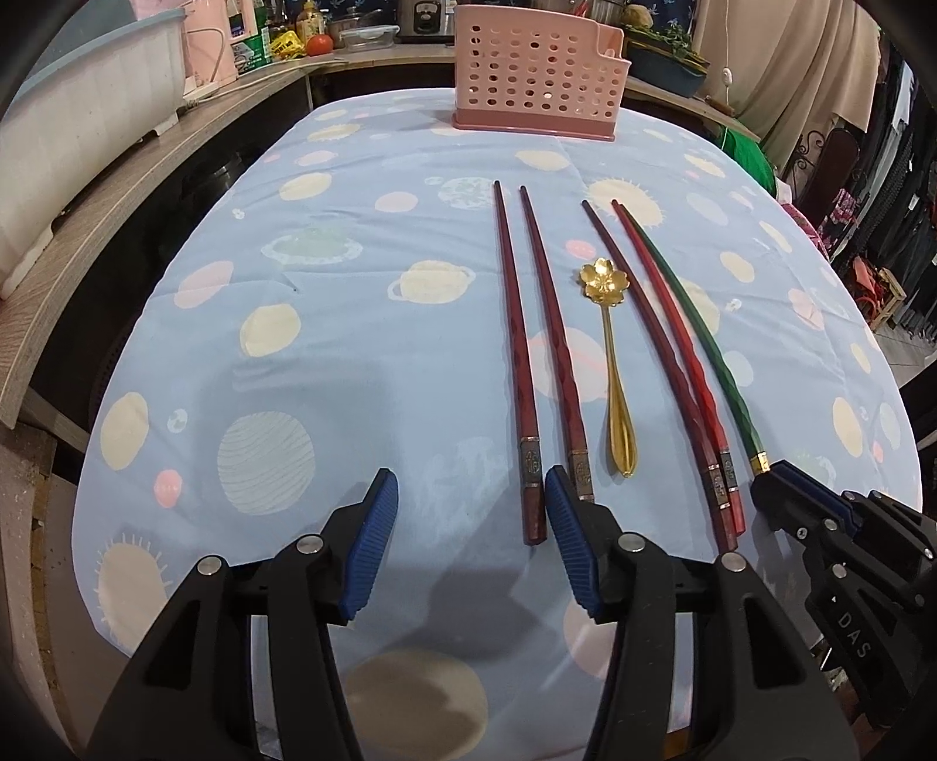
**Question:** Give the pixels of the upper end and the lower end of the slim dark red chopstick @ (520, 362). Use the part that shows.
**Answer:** (496, 181) and (536, 545)

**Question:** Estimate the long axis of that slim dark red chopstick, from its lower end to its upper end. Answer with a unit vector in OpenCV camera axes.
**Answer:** x=-0.01, y=-0.86, z=0.52

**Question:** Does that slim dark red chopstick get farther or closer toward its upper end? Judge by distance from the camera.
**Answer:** farther

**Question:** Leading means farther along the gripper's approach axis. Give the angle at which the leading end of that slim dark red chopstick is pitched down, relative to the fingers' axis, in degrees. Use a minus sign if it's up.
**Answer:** -43

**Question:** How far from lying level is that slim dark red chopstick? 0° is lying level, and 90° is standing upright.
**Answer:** 0 deg

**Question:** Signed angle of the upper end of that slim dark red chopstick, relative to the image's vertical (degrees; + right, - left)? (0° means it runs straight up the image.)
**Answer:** -6

